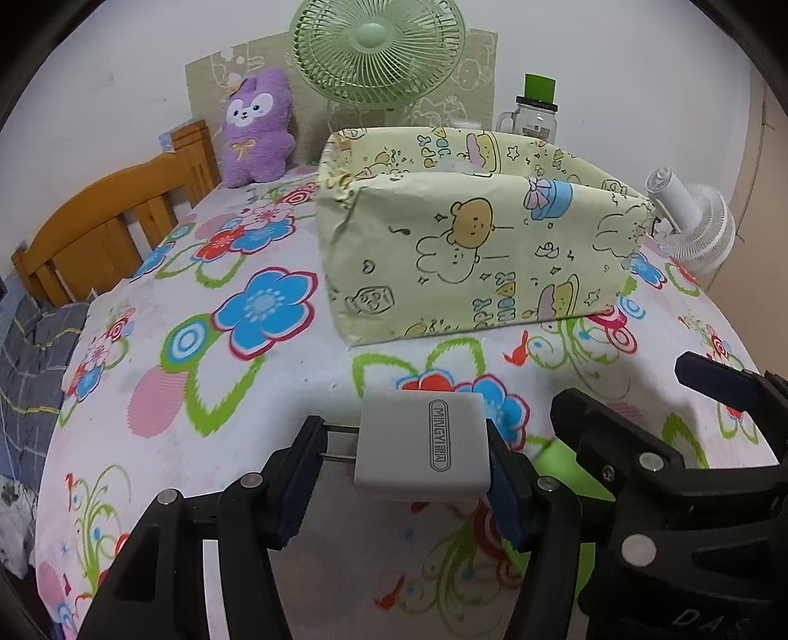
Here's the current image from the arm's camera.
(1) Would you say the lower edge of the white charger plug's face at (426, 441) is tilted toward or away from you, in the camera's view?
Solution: Toward.
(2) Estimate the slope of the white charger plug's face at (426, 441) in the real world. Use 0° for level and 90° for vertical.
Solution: 3°.
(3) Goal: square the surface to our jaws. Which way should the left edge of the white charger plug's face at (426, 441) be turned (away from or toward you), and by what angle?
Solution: 0°.
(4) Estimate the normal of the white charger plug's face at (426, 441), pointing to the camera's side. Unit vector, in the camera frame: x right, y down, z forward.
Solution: [0.01, -0.68, -0.74]
